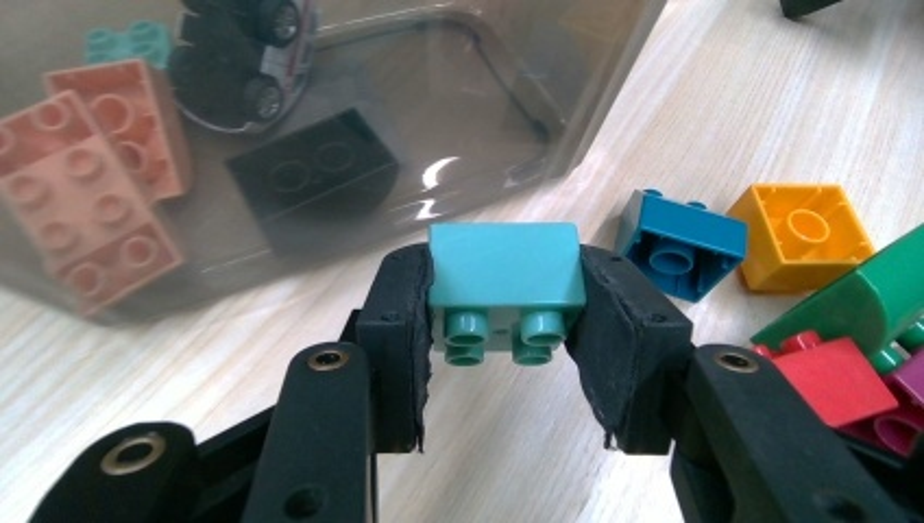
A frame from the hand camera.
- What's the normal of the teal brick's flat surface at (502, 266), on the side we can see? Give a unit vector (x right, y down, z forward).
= (0.01, -0.48, -0.88)
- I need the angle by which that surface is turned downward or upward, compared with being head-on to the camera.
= 28° up
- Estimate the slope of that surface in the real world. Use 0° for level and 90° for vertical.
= 1°
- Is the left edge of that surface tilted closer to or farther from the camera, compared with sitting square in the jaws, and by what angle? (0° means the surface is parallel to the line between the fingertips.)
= 1° closer
